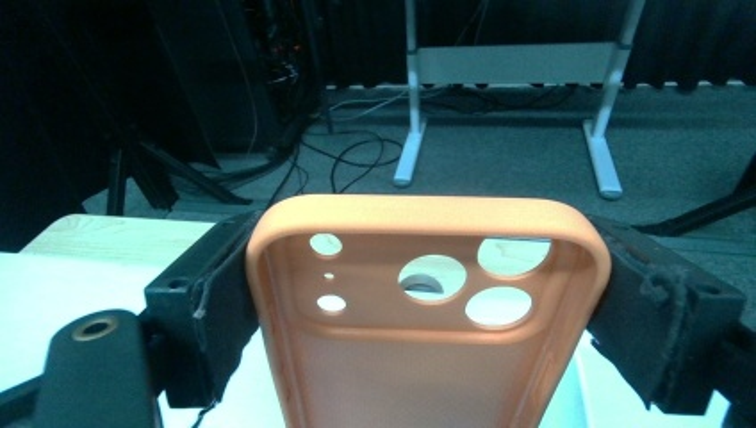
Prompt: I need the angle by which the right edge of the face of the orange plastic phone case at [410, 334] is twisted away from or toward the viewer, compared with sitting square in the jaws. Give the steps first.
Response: Normal (right, down, forward): (-0.04, 0.45, -0.89)
Line between the fingertips: (1.00, 0.01, 0.01)
Result: toward the viewer by 2°

